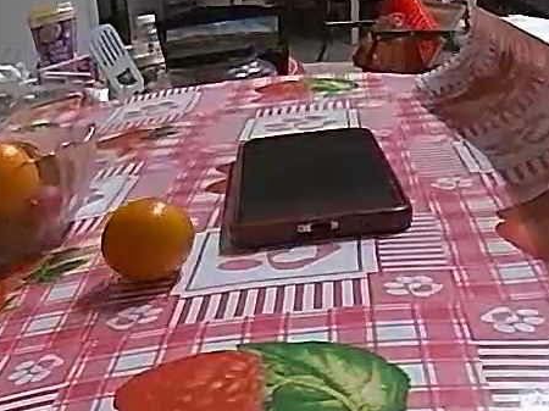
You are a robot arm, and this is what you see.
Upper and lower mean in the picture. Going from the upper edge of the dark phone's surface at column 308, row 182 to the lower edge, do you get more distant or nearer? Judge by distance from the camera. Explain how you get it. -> Normal (right, down, forward): (-0.10, -0.94, -0.33)
Result: Nearer.
